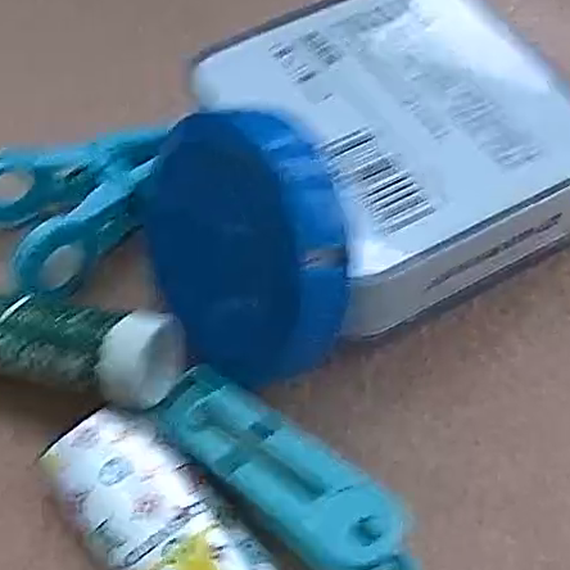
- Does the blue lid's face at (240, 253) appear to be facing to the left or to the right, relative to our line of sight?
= Left
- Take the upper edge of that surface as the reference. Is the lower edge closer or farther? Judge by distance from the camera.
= Farther
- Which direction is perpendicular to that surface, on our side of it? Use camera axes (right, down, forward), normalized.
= [-0.72, 0.17, -0.67]
